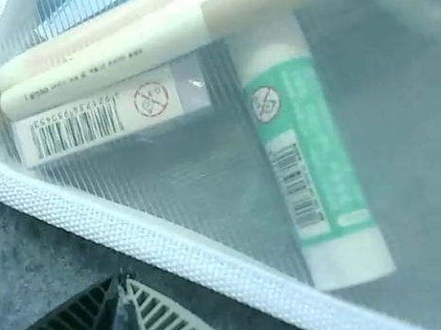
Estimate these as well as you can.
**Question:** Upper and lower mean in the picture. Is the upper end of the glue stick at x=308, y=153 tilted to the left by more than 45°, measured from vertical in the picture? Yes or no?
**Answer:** No.

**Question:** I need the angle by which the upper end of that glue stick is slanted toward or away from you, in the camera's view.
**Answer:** 8° away from me.

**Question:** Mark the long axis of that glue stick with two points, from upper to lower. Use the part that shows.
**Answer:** x=259, y=21 and x=358, y=284

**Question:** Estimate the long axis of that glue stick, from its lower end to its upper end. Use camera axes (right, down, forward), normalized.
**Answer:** (-0.33, -0.93, 0.17)

